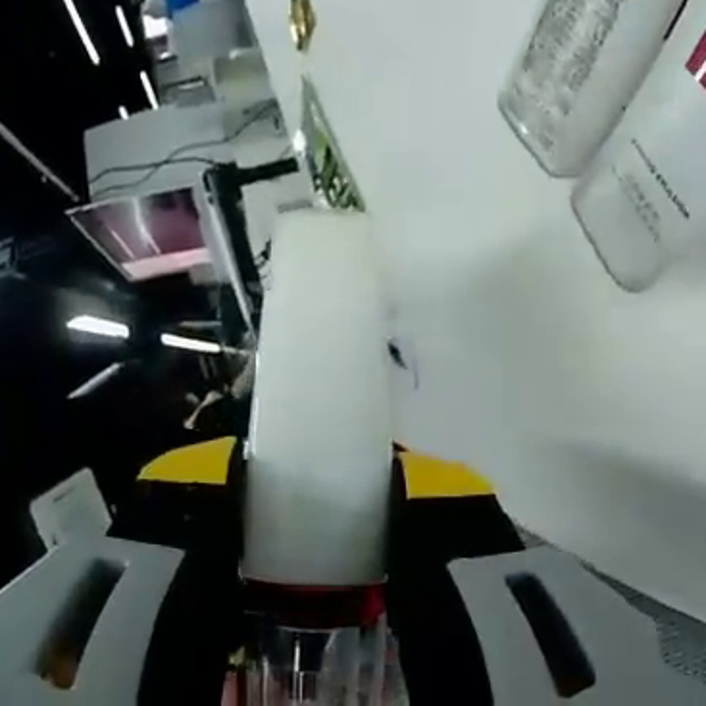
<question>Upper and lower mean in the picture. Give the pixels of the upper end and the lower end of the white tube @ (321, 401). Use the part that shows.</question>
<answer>(328, 212) and (312, 586)</answer>
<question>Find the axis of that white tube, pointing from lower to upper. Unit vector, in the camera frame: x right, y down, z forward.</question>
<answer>x=-0.01, y=-0.90, z=0.44</answer>
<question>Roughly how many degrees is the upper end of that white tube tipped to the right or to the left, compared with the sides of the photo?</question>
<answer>right by 2 degrees</answer>
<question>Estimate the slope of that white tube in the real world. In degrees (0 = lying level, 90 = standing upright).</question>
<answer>20 degrees</answer>
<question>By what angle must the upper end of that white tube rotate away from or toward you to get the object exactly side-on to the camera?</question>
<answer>turn it toward me by 25 degrees</answer>
